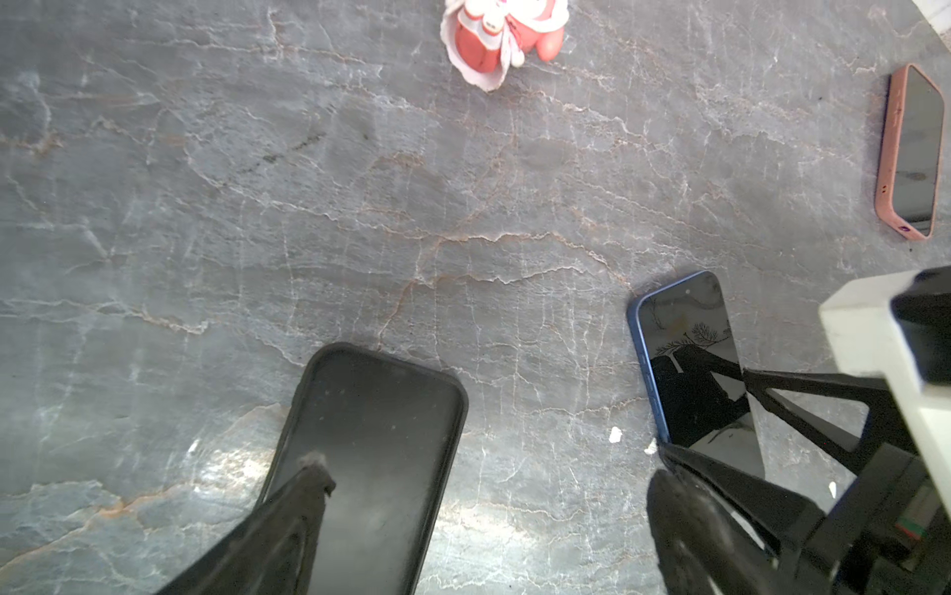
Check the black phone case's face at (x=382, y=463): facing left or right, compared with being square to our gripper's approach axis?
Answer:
Right.
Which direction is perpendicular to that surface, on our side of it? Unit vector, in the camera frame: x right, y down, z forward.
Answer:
[0.28, 0.03, -0.96]
